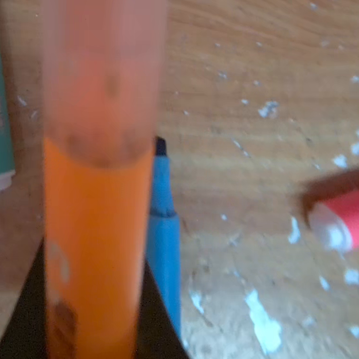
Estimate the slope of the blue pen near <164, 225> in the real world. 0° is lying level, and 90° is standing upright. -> 5°
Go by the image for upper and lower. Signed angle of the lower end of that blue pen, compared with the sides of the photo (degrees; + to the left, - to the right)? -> -4
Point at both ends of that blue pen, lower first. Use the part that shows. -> <172, 336> and <157, 136>
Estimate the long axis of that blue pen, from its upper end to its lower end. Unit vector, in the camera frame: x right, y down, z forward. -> x=0.05, y=1.00, z=0.06
